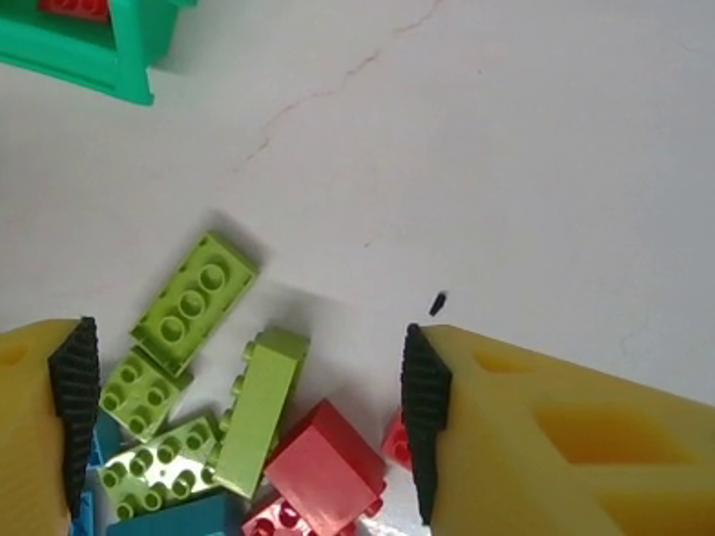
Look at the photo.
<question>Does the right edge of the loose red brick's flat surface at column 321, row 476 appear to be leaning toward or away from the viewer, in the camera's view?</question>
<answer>toward</answer>
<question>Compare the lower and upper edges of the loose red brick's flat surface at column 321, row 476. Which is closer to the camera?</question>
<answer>upper</answer>
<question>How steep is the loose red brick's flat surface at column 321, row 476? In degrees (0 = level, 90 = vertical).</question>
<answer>2 degrees</answer>
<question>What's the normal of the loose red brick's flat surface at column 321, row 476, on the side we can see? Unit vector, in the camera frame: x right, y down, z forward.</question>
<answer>(-0.14, 0.19, -0.97)</answer>
